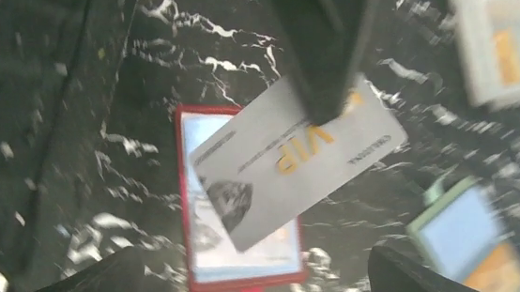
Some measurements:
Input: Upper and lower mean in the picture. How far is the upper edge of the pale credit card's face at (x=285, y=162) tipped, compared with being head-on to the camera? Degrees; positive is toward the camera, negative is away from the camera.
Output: -3
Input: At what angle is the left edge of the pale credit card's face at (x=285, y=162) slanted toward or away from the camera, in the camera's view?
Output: away by 21 deg
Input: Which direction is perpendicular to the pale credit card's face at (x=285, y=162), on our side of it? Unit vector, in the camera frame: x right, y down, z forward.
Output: [-0.41, -0.09, -0.91]
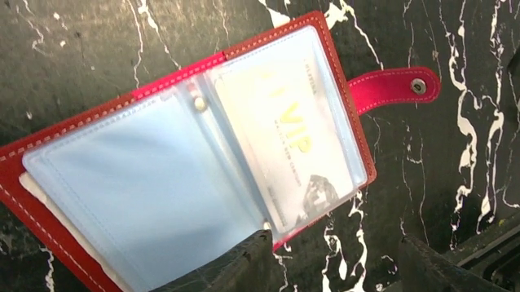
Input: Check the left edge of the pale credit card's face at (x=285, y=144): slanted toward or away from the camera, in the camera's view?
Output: toward
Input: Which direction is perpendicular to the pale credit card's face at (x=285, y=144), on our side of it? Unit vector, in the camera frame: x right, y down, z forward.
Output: [0.35, 0.11, -0.93]
